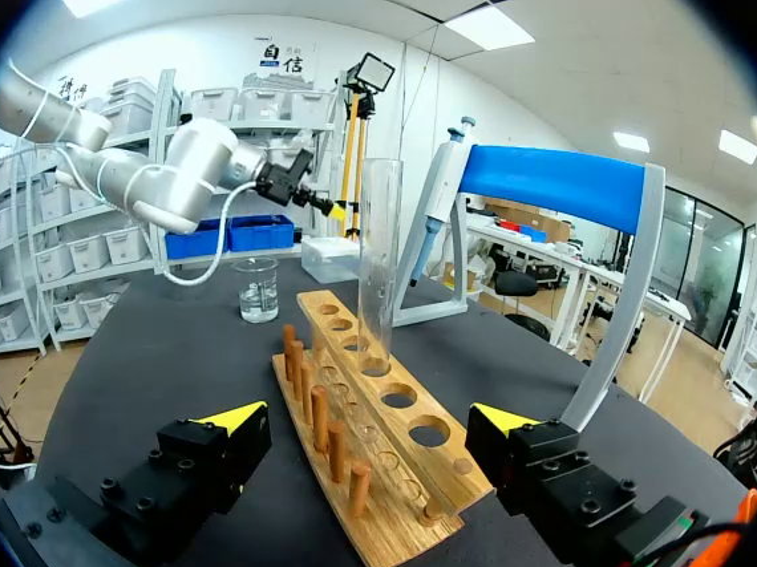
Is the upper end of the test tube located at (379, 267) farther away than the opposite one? no
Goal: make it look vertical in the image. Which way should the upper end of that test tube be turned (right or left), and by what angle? turn it 2 deg left
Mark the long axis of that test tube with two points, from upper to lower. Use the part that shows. (382, 159) and (375, 376)
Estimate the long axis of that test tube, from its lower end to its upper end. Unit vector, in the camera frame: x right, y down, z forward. x=0.03, y=-0.94, z=-0.33
